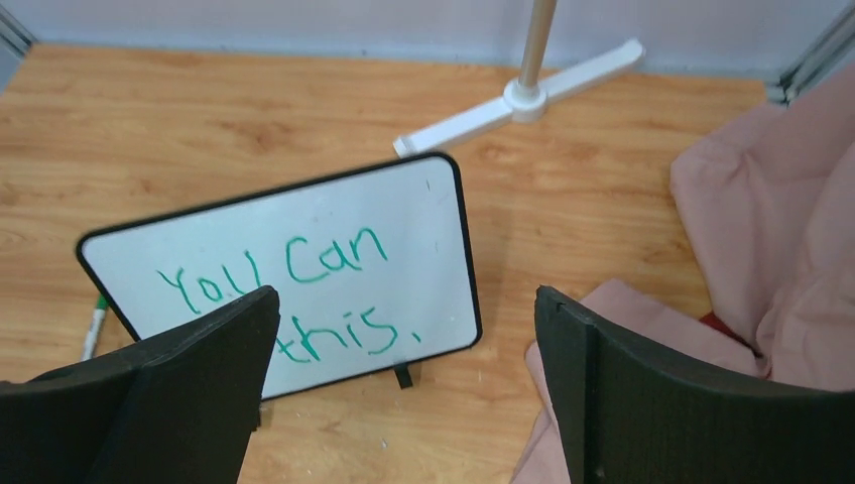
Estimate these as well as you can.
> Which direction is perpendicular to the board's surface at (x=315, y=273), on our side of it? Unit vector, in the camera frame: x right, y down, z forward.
(0.18, 0.49, -0.86)
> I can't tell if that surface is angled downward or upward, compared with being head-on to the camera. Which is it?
down
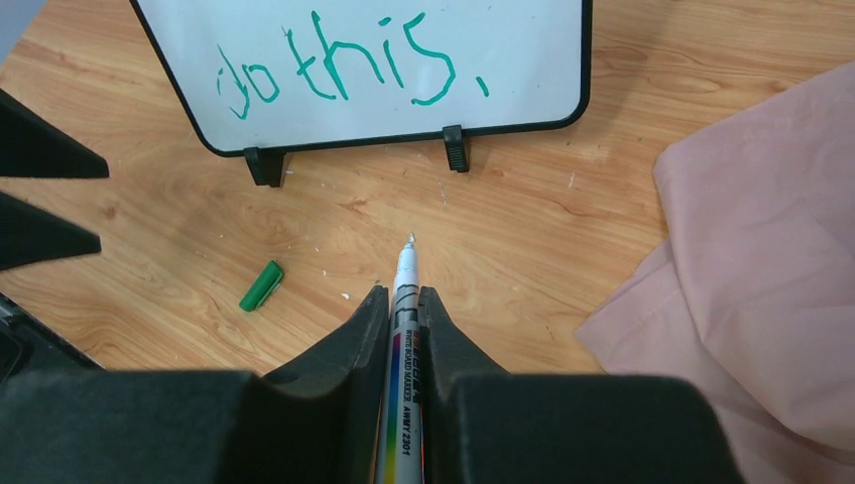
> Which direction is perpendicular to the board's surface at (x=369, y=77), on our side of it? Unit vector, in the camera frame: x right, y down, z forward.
(-0.21, 0.61, -0.77)
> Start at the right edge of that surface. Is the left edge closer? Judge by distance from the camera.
no
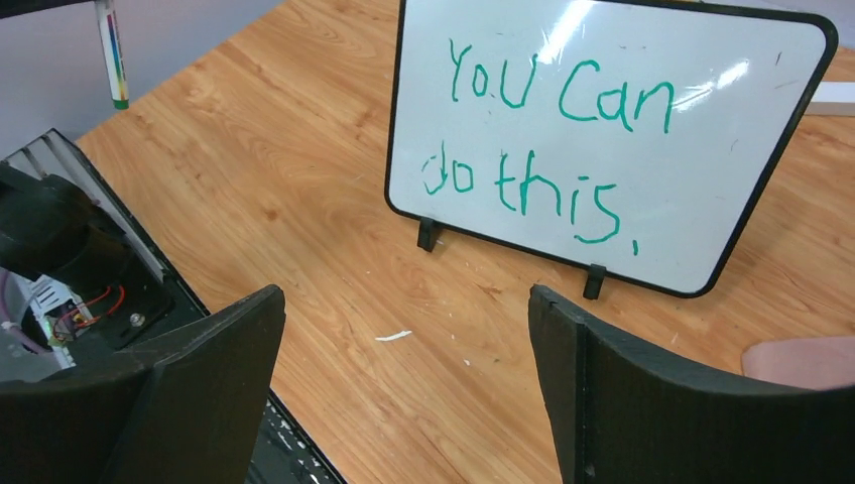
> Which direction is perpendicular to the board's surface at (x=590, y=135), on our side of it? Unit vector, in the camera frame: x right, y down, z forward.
(-0.39, 0.39, -0.83)
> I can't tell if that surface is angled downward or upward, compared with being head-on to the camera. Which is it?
down
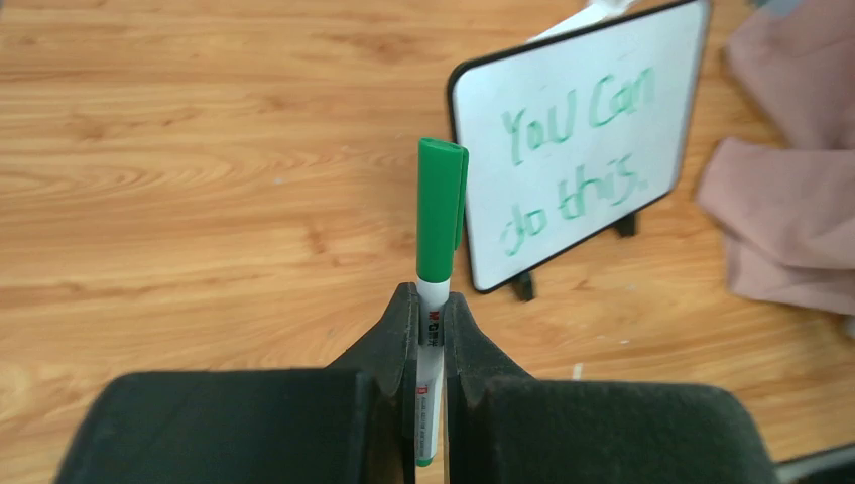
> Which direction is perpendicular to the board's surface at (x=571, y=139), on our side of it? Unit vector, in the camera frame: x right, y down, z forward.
(0.50, 0.42, -0.76)
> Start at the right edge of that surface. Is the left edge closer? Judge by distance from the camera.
yes
